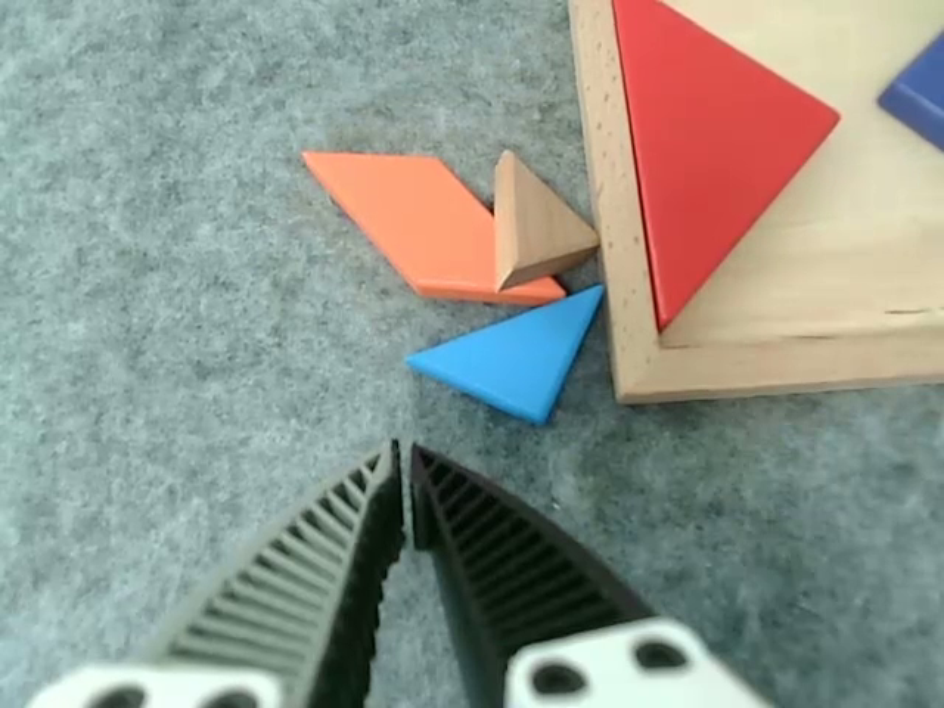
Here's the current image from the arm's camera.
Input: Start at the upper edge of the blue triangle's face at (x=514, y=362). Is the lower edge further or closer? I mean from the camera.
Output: Closer.
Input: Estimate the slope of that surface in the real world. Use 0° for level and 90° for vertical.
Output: 2°.
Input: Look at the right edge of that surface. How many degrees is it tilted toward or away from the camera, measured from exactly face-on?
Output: 0°.
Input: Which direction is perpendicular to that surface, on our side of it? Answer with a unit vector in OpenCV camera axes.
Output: [-0.06, -0.28, -0.96]
